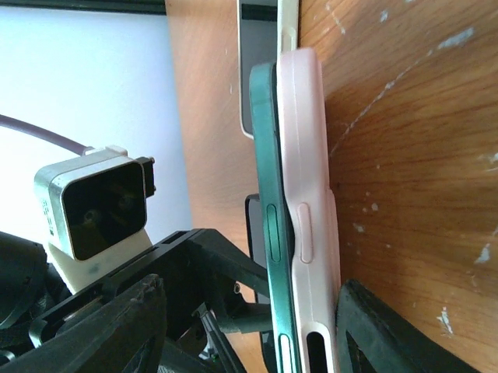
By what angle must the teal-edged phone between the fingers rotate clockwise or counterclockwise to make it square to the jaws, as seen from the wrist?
turn it 5° clockwise

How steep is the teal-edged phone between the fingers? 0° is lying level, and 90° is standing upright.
0°

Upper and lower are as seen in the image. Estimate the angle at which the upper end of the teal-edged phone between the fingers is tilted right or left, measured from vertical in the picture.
5° left

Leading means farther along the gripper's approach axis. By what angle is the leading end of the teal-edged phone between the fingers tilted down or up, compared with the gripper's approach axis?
67° up

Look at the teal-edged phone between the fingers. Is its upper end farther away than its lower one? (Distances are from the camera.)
no

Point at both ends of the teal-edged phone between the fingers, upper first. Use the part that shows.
(261, 64) and (289, 372)

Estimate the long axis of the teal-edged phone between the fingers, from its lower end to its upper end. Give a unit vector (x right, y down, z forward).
x=-0.10, y=-0.99, z=-0.08

